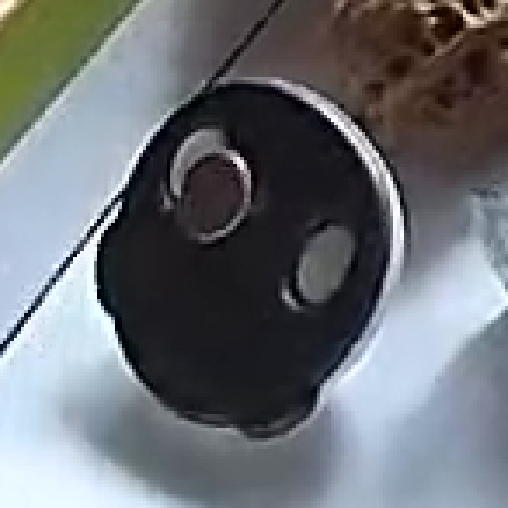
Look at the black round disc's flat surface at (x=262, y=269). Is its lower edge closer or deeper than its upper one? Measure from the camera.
closer
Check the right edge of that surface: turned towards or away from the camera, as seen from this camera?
towards
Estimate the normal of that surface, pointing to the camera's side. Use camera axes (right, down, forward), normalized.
x=-0.48, y=-0.32, z=-0.82
